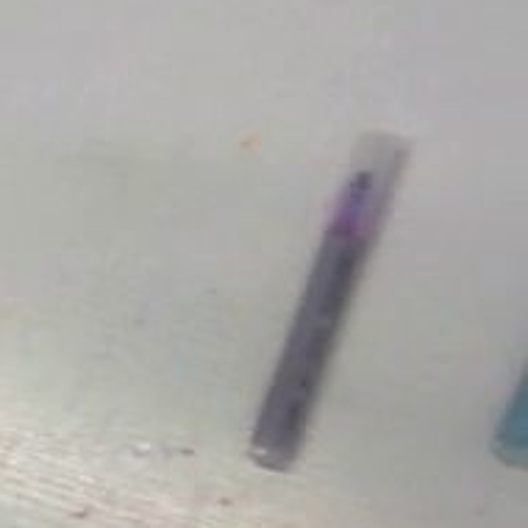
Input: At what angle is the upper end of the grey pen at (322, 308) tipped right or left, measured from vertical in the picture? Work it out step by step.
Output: Ends: upper (386, 136); lower (263, 466)
Result: right by 20°
